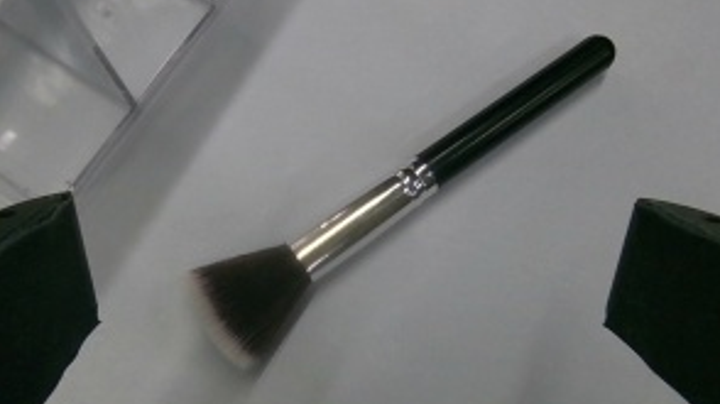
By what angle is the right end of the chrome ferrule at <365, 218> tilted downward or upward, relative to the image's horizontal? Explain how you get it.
Ends: right <430, 171>; left <301, 264>
Result: 36 degrees upward

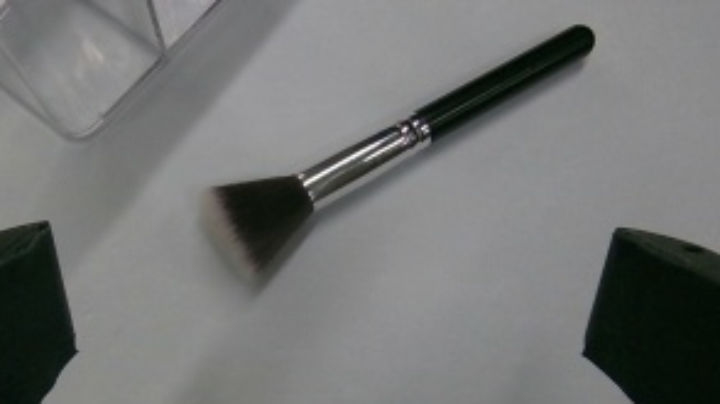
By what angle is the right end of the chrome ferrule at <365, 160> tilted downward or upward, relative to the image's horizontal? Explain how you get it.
Ends: right <427, 126>; left <306, 192>
Result: 28 degrees upward

